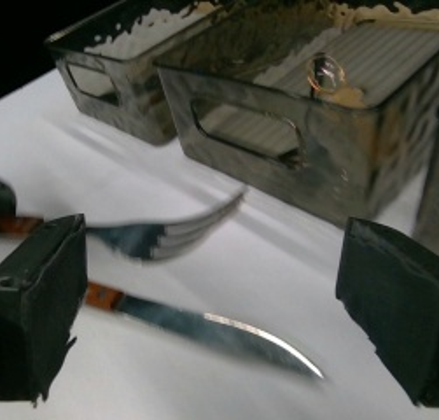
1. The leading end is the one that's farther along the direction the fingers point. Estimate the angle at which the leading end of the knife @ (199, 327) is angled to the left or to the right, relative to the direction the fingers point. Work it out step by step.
Ends: left (84, 291); right (324, 366)
Axis, right to left (right, down, forward): (-0.93, -0.14, 0.35)
Fingers: (-0.12, -0.31, 0.94)
Result: 61 deg left.
